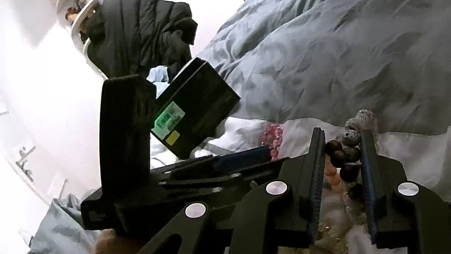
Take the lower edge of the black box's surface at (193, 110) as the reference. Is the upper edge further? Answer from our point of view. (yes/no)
No
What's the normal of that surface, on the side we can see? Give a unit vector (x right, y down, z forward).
[0.16, 0.25, -0.96]
